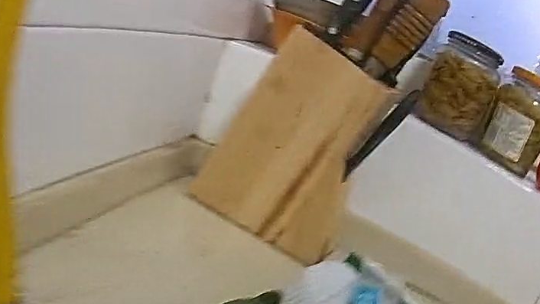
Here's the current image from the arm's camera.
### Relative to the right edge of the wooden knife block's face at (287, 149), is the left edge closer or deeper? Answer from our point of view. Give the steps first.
Normal (right, down, forward): x=-0.38, y=0.08, z=-0.92
Result: deeper

